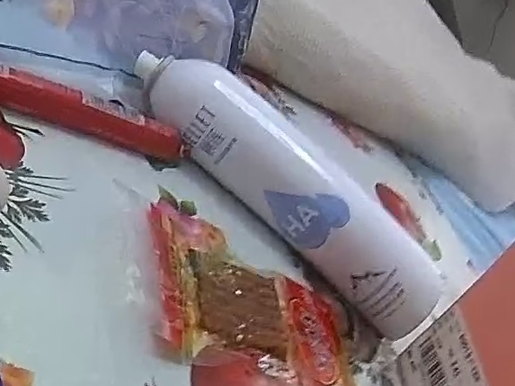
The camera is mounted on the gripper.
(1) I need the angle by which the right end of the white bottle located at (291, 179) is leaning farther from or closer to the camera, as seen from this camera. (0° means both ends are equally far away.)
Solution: Farther by 3°
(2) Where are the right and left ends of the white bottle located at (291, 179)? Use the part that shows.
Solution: (423, 322) and (143, 51)
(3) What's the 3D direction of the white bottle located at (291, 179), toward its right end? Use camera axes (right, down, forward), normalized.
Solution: x=0.74, y=0.67, z=0.03
